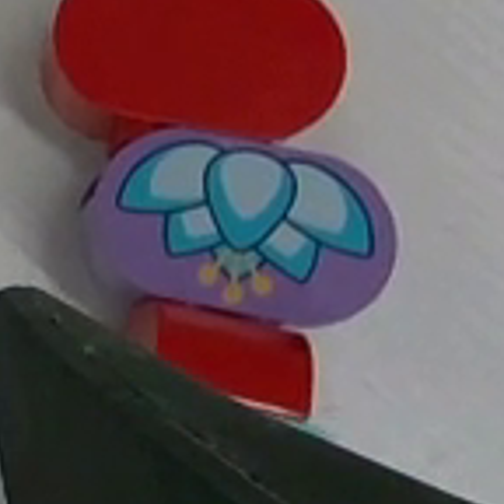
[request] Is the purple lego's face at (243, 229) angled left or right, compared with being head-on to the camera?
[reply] Right
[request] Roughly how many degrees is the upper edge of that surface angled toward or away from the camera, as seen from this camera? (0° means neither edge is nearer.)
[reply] Away from the camera by 7 degrees
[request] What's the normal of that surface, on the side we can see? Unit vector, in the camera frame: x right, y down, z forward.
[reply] (0.23, -0.11, -0.97)
